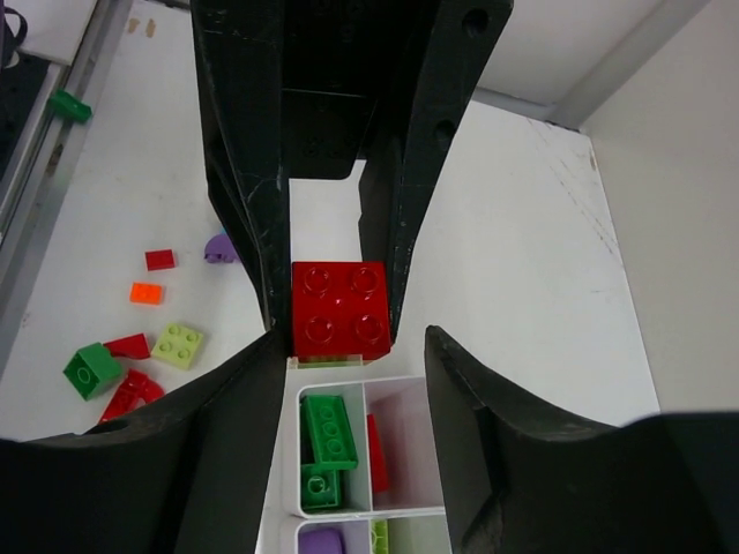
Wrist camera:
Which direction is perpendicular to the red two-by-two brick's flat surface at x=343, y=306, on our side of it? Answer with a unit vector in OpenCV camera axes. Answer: [0.21, -0.28, -0.94]
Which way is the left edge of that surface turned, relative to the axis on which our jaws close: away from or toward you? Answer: toward me
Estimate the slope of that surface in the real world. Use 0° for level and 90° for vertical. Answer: 10 deg
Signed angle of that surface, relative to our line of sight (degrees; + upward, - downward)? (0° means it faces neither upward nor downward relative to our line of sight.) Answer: 13
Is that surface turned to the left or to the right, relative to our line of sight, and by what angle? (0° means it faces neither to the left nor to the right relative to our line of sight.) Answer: to the right by 9 deg
